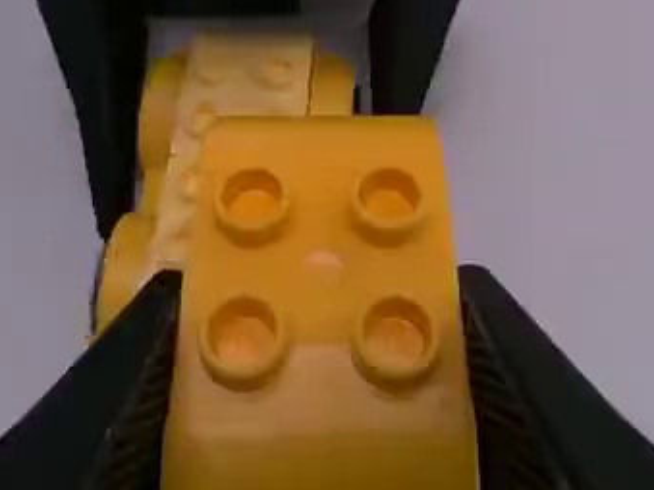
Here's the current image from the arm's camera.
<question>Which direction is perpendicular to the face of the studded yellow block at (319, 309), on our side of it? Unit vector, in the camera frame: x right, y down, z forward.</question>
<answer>[-0.01, -0.40, -0.91]</answer>
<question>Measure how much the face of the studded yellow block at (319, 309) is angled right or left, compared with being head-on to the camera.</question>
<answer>Left by 1°</answer>
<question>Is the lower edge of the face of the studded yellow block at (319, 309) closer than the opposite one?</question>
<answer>Yes</answer>
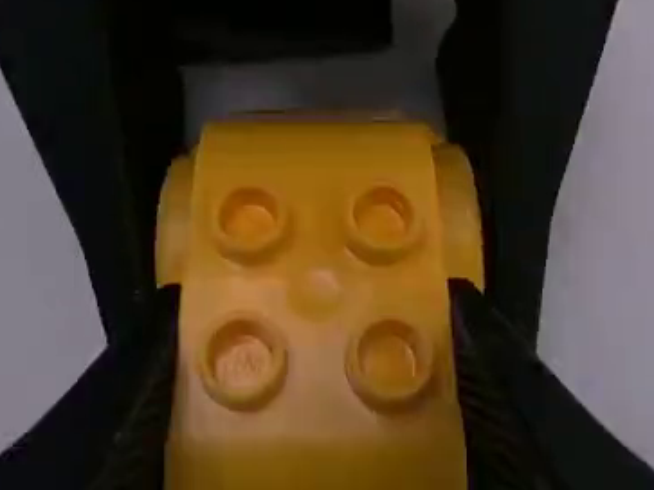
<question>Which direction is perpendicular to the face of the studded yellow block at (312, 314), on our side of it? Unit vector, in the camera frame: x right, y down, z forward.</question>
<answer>[0.03, -0.31, -0.95]</answer>
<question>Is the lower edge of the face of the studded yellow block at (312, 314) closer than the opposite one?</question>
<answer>Yes</answer>
